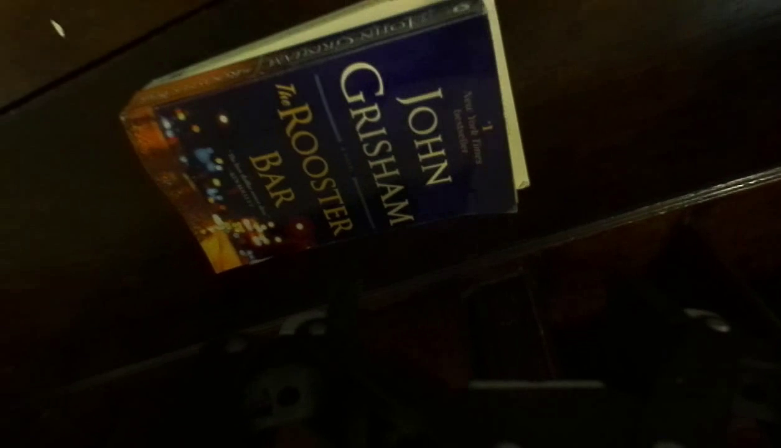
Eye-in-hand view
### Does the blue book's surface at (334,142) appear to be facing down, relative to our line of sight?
Yep.

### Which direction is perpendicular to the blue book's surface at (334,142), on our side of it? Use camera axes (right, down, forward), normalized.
(0.02, 0.60, -0.80)

